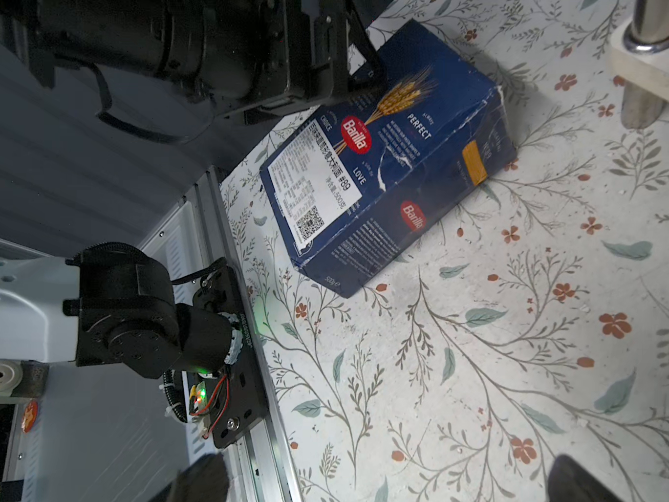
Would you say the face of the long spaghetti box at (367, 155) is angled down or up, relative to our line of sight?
Up

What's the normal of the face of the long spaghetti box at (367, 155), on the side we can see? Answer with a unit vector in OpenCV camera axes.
x=-0.55, y=-0.42, z=-0.72

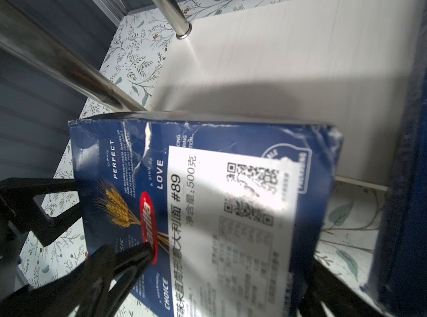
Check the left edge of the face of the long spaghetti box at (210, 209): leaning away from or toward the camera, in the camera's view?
Away from the camera

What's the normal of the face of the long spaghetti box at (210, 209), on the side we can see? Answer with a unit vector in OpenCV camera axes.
x=-0.52, y=0.16, z=-0.84

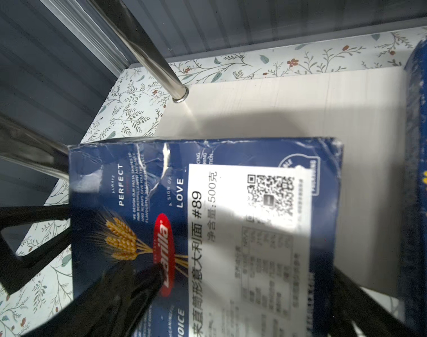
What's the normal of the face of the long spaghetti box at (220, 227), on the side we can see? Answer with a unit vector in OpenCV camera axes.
x=-0.52, y=0.04, z=-0.85

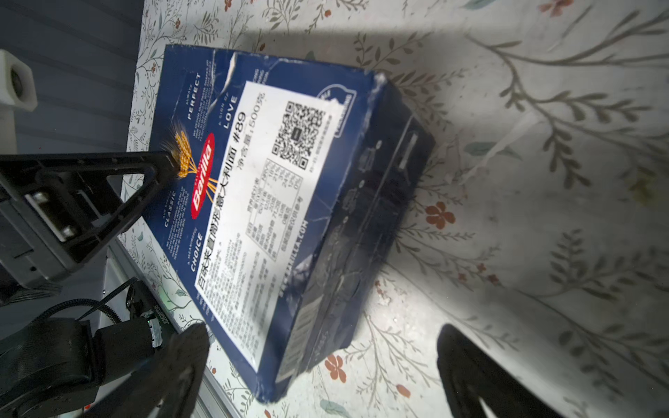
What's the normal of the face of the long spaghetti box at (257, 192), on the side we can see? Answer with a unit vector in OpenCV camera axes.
x=-0.56, y=-0.01, z=-0.83

